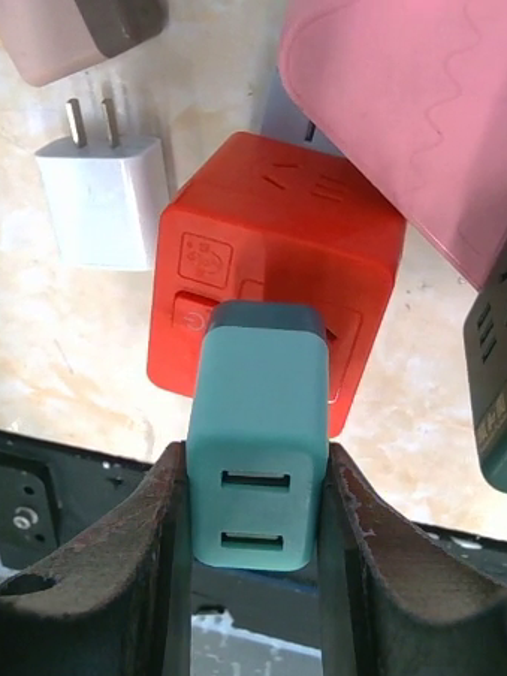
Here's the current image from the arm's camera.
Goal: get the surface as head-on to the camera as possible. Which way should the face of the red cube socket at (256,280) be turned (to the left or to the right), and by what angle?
Turn it 12° to the right.
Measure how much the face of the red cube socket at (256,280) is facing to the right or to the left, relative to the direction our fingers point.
10° to the left.
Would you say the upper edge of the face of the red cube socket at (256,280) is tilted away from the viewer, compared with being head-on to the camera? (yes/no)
No.
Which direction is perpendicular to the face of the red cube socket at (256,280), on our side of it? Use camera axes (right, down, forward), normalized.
x=-0.19, y=0.50, z=-0.84
